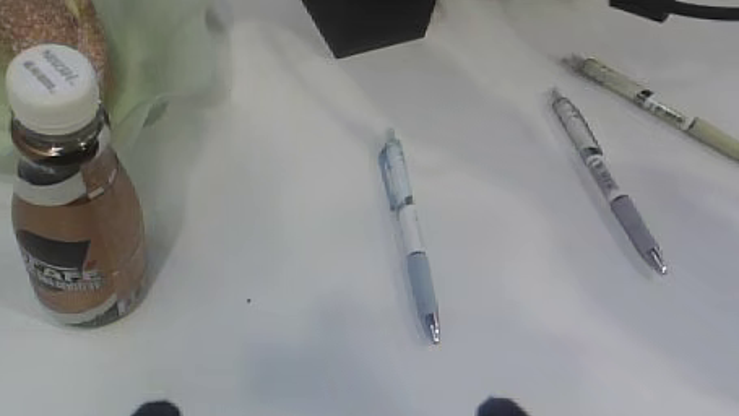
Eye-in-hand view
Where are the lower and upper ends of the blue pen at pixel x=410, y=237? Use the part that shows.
x=437, y=343 and x=384, y=131
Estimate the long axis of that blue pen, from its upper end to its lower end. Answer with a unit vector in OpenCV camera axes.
(0.18, 0.83, -0.53)
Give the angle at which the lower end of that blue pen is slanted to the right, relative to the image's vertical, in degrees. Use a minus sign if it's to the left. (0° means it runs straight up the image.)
14
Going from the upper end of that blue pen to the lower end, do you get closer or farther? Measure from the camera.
Closer.
